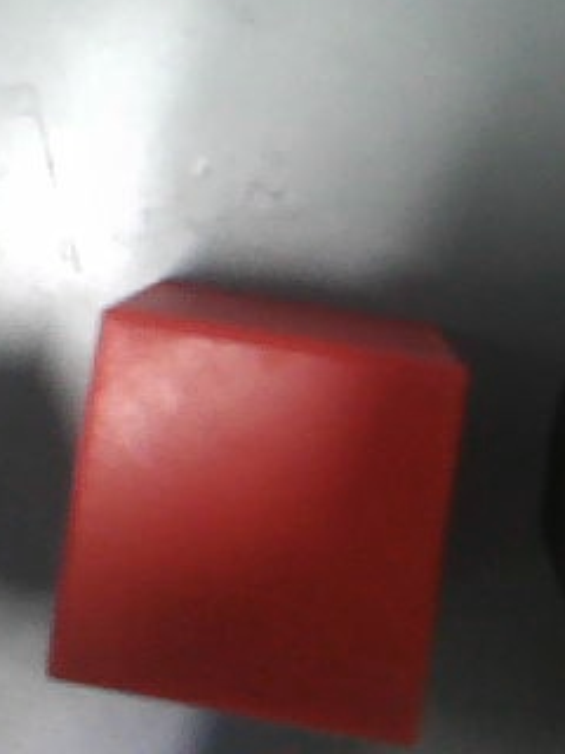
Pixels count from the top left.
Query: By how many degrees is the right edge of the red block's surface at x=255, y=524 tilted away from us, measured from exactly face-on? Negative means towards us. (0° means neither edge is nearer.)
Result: -4
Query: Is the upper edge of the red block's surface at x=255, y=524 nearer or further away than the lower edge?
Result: Nearer
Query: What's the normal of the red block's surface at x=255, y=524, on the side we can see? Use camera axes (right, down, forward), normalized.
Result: [-0.04, 0.10, -0.99]
